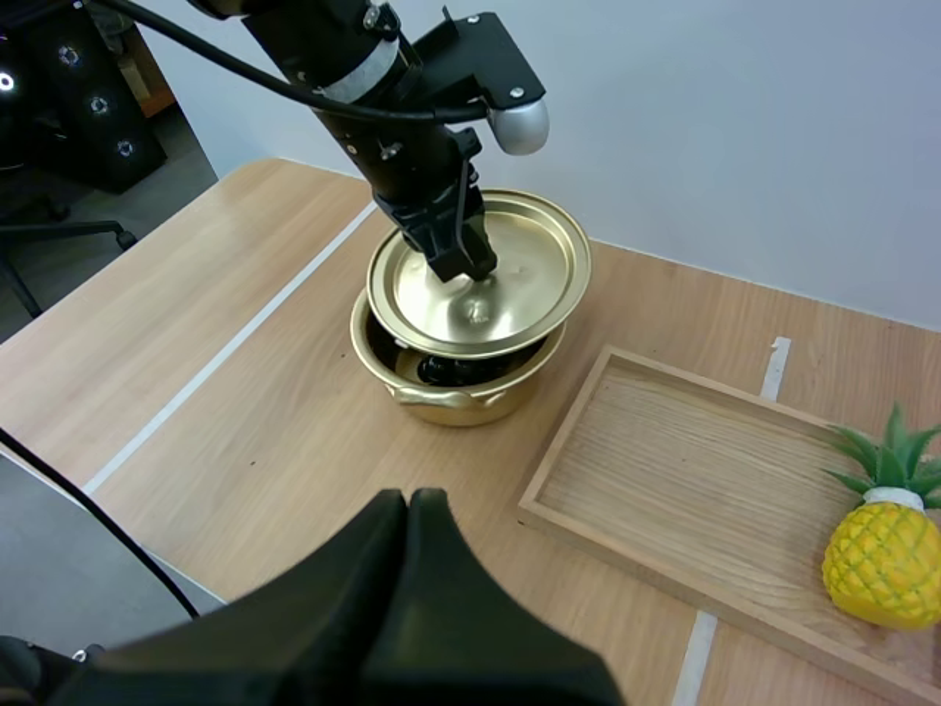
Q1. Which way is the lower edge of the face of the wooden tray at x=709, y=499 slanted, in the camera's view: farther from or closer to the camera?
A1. Closer

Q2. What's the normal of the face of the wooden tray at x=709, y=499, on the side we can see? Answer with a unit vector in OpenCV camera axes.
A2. x=-0.10, y=-0.64, z=-0.76

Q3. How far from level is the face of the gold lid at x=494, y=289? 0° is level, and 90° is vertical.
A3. 6 degrees

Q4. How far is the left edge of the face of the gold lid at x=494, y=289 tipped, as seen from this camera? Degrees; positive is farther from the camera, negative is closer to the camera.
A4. 6

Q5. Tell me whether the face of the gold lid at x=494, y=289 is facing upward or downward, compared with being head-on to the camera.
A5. Up

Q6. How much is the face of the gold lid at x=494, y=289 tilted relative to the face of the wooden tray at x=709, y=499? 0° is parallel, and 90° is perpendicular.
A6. 5 degrees

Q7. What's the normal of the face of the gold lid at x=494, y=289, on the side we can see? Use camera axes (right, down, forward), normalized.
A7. x=-0.11, y=-0.57, z=-0.81

